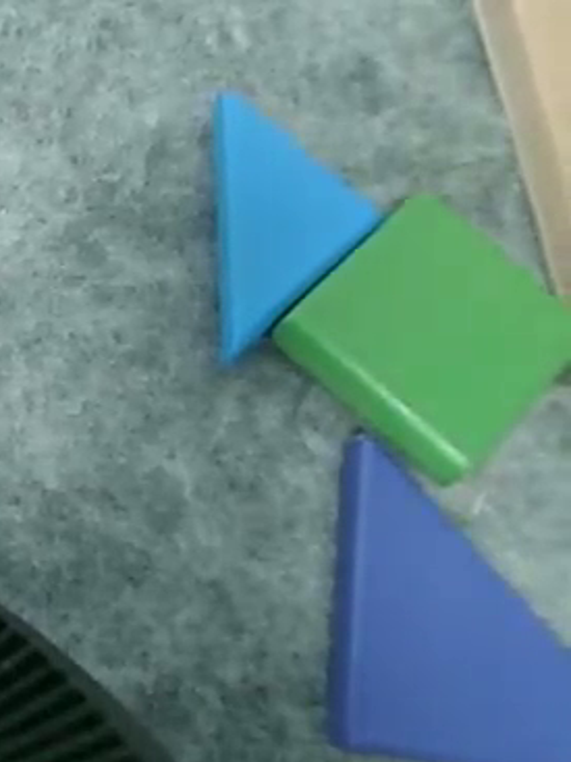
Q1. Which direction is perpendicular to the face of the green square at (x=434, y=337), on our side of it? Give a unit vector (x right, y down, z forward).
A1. x=0.35, y=-0.37, z=-0.86

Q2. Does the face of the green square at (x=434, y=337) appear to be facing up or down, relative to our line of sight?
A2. Up

